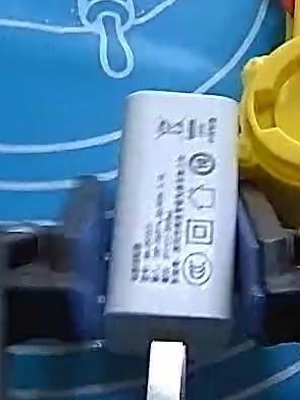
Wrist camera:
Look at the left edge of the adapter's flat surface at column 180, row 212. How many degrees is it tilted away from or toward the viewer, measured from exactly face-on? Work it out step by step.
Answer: Normal (right, down, forward): (0.00, -0.46, -0.89)
Result: 2 degrees toward
